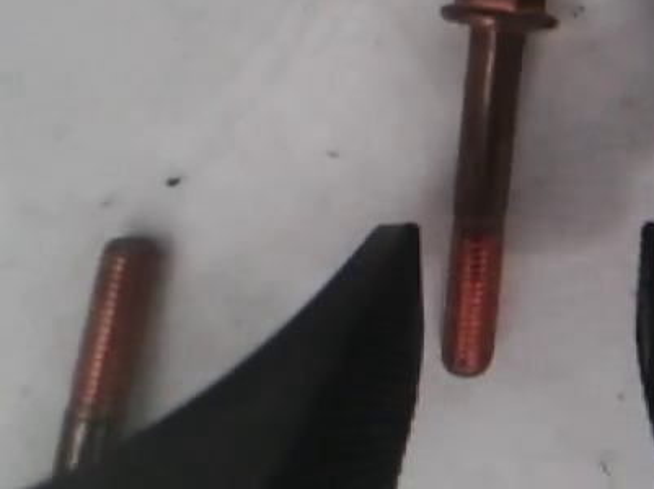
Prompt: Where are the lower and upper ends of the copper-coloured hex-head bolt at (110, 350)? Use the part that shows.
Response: (79, 474) and (140, 236)

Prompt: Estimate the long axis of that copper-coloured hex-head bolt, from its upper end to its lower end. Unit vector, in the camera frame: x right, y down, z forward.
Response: (-0.21, 0.95, 0.21)

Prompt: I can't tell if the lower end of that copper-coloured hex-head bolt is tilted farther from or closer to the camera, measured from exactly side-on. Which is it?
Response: Farther

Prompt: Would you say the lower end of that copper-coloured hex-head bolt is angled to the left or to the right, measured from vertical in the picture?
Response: Left

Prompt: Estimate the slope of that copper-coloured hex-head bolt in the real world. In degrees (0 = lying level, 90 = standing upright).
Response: 5°

